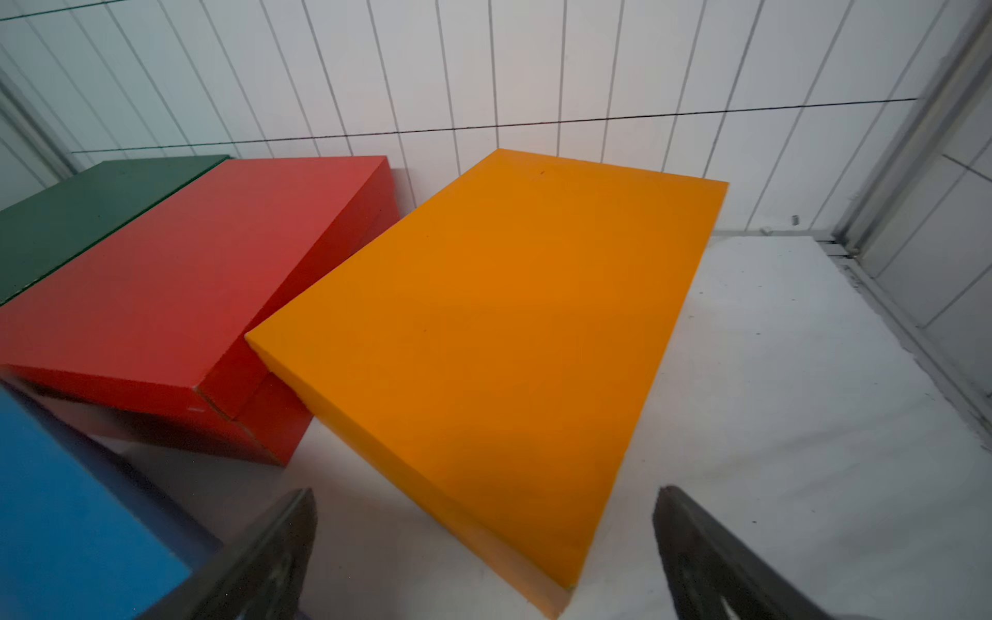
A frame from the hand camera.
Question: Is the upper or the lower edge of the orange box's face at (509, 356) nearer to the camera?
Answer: lower

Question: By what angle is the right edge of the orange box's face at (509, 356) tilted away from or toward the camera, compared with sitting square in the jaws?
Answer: toward by 6°

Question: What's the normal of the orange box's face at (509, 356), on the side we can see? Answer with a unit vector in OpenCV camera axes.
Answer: x=-0.08, y=-0.72, z=-0.69

